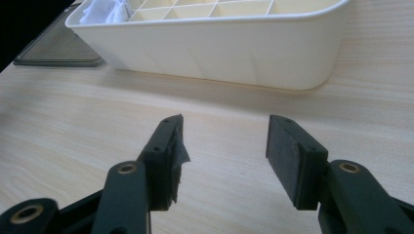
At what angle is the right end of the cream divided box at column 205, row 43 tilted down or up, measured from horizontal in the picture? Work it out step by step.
Ends: right column 340, row 48; left column 68, row 39
Result: 2 degrees down
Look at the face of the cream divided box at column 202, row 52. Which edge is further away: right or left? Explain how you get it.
Normal (right, down, forward): x=-0.36, y=0.88, z=-0.31
Result: Left
